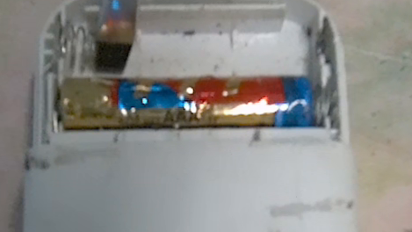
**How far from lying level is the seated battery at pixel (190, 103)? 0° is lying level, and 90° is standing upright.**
13°

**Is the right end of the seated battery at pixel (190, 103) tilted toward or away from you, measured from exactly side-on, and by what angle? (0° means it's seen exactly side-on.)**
0°

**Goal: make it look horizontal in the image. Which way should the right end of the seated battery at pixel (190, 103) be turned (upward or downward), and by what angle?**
0°

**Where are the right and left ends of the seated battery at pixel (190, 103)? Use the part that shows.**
(322, 103) and (56, 104)

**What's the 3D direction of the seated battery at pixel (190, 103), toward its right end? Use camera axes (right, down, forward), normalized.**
x=1.00, y=0.00, z=0.03

